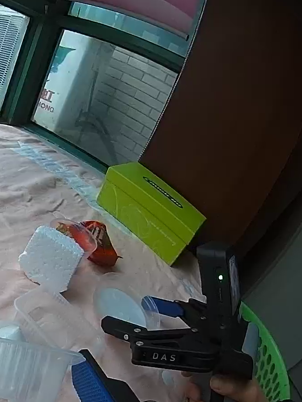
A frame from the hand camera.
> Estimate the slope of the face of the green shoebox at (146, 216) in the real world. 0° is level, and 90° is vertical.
84 deg
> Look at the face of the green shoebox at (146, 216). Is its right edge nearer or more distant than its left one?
nearer
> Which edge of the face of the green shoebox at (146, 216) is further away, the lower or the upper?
lower
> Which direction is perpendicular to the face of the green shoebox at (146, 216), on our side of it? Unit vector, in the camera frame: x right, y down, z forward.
(-0.36, 0.18, -0.92)
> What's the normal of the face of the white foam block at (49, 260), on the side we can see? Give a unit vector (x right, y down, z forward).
(-0.02, 0.24, -0.97)
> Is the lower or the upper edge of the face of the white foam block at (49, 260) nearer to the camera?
upper
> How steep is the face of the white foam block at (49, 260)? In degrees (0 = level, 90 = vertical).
88 deg
